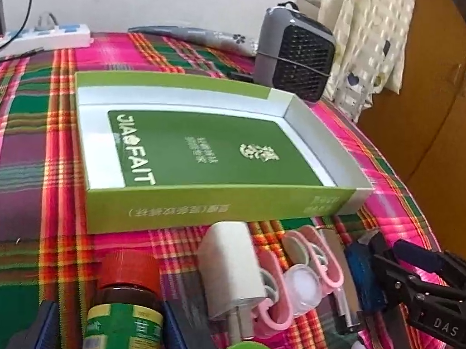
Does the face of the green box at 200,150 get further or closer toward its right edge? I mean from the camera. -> further
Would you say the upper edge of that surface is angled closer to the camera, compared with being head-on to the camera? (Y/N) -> N
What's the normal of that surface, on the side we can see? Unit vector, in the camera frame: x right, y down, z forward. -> x=0.37, y=-0.71, z=-0.59
